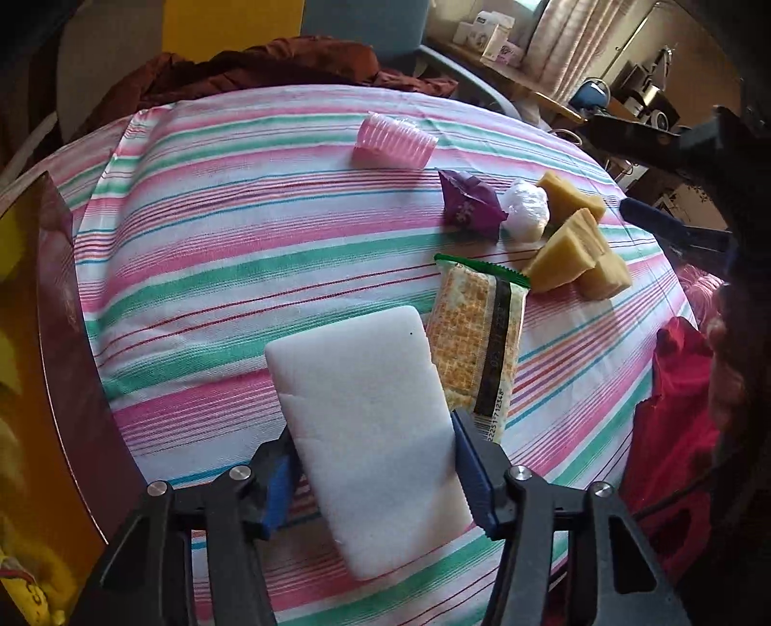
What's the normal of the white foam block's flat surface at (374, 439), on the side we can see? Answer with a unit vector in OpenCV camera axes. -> [0.29, -0.21, -0.93]
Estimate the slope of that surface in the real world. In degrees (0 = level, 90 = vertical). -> 15 degrees
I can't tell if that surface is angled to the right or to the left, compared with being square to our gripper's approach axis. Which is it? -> Right
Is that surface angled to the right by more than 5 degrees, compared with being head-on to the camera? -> Yes
